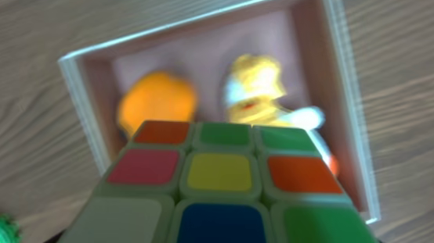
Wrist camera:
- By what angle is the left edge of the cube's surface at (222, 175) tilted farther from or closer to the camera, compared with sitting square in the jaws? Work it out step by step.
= Normal (right, down, forward): (0.03, -0.86, -0.51)
Line between the fingertips: (1.00, 0.01, -0.01)
Result: Closer by 1 degree.
